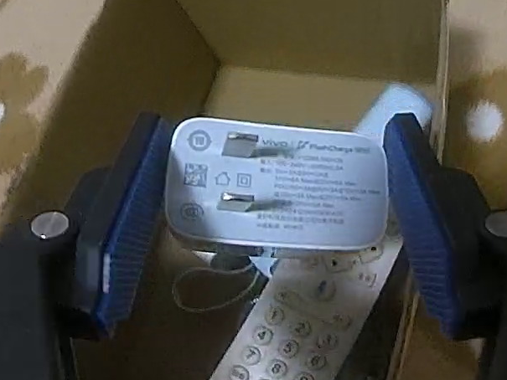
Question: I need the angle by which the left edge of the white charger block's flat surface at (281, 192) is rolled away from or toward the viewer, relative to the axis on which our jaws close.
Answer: toward by 7°

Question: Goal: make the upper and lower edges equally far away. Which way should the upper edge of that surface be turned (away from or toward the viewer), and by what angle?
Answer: turn it away from the viewer by 3°

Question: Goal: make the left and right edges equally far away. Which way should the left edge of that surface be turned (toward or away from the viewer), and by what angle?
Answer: turn it away from the viewer by 8°

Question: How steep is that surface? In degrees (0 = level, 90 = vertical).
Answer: 32°

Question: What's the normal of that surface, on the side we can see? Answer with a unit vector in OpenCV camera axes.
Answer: (0.09, 0.05, -1.00)

